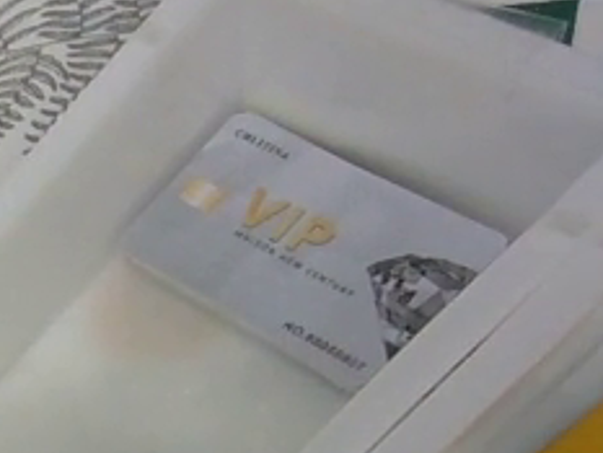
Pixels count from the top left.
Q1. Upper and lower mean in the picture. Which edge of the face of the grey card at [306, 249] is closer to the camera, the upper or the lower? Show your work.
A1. Normal (right, down, forward): (0.00, -0.42, -0.91)
Result: The lower edge

